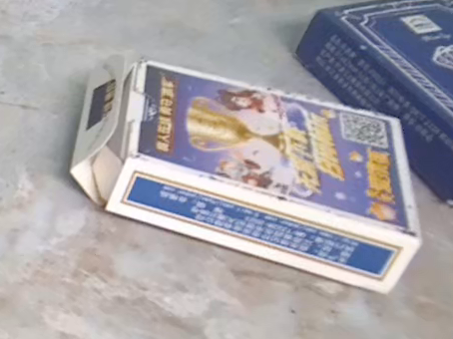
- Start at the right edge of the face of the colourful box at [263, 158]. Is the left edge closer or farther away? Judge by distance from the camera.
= closer
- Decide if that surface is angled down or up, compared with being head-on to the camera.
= up
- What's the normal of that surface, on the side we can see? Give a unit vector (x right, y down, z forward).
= x=0.41, y=-0.71, z=-0.57
